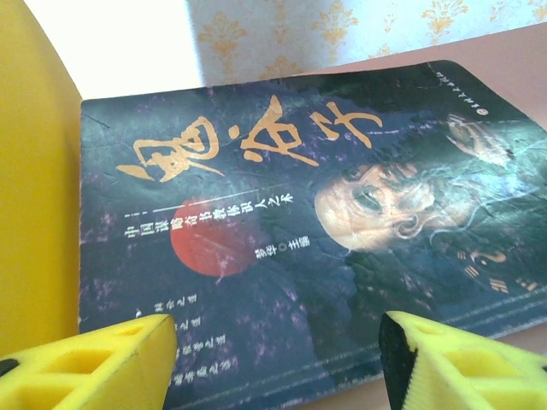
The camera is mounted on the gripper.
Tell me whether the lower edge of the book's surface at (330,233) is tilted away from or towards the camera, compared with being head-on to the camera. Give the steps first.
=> Normal (right, down, forward): x=0.00, y=-0.59, z=-0.81
Result: towards the camera
